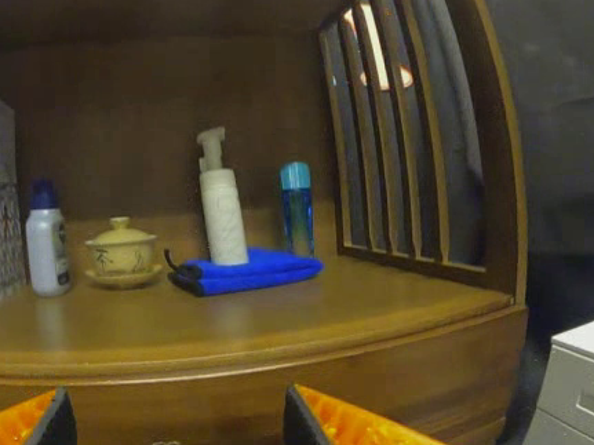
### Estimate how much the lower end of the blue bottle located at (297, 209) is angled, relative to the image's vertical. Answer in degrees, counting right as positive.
4

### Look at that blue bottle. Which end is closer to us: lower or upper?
Upper.

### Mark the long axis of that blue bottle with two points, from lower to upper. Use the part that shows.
(299, 257) and (293, 162)

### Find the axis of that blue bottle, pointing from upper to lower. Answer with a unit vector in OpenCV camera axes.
[0.05, 0.96, 0.26]

